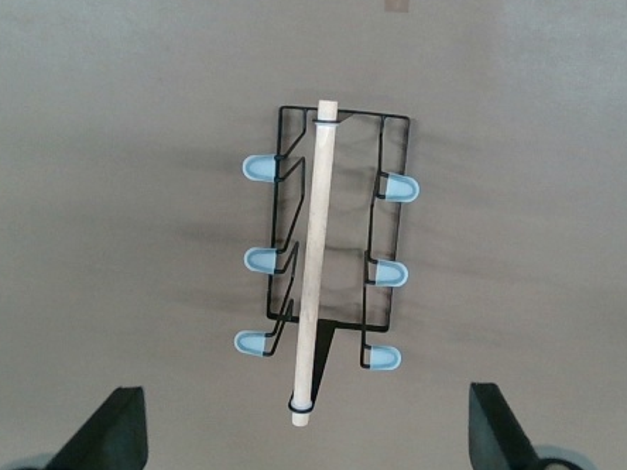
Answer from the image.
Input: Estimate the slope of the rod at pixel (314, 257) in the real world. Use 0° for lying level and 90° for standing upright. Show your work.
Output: Ends: lower (299, 425); upper (328, 100)
Axis, upper to lower (right, down, forward): [-0.09, 0.97, 0.22]
Up: [-0.14, 0.26, -0.95]
Result: 3°.
